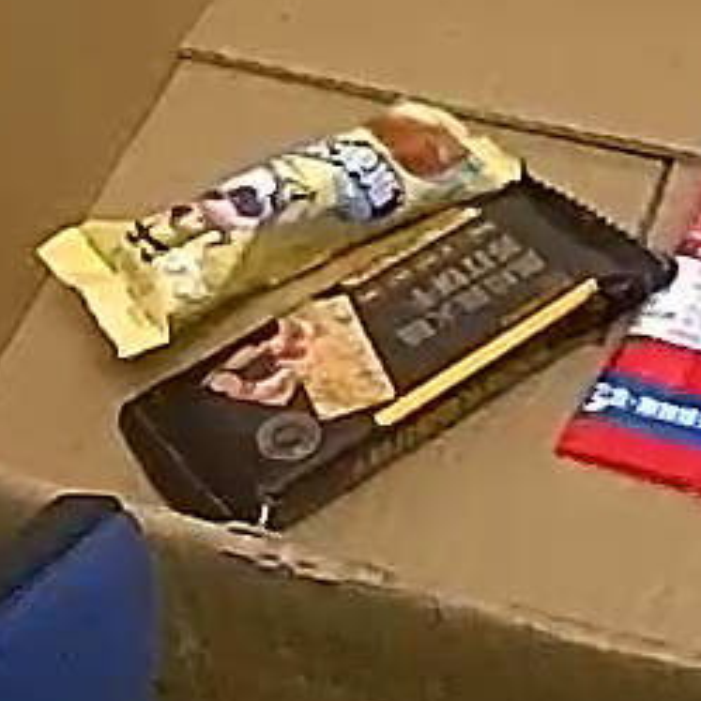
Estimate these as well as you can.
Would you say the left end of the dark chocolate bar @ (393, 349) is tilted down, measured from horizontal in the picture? Yes.
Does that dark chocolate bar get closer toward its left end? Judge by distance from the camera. Yes.
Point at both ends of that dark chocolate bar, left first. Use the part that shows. (152, 492) and (634, 204)
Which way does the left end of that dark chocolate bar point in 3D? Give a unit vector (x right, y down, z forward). x=-0.83, y=0.49, z=-0.28
